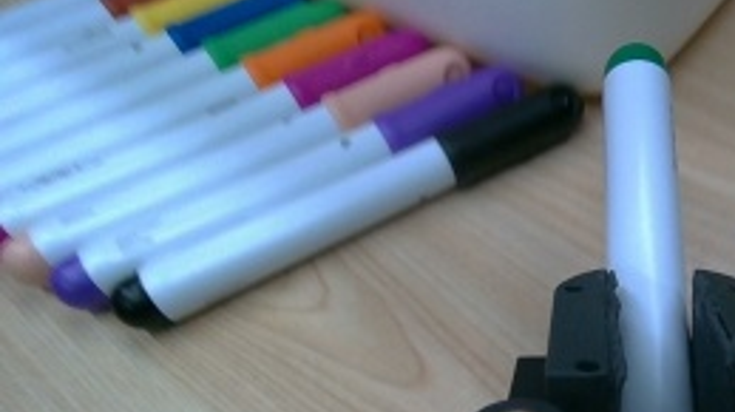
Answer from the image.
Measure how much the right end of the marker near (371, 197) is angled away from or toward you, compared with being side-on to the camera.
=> 3 degrees away.
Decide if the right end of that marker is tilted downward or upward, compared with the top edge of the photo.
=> Up.
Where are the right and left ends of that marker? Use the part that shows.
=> (580, 101) and (117, 315)
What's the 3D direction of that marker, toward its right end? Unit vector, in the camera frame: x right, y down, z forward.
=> x=0.89, y=-0.45, z=0.03
